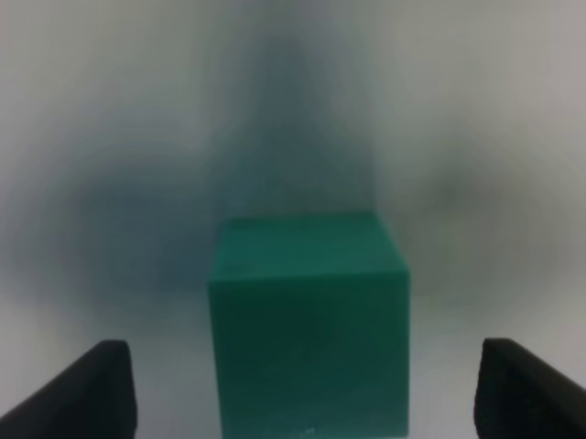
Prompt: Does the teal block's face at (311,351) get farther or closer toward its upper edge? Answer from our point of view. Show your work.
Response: Normal (right, down, forward): [0.02, 0.26, -0.96]
Result: closer

